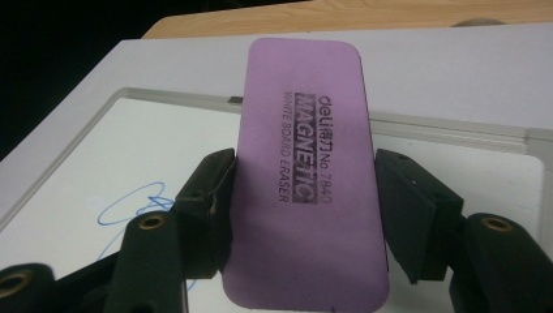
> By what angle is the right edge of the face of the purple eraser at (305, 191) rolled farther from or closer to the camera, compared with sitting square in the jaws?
closer to the camera by 1 deg
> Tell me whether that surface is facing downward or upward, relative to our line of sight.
upward
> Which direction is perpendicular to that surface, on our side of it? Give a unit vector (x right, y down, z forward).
[0.00, -0.39, -0.92]
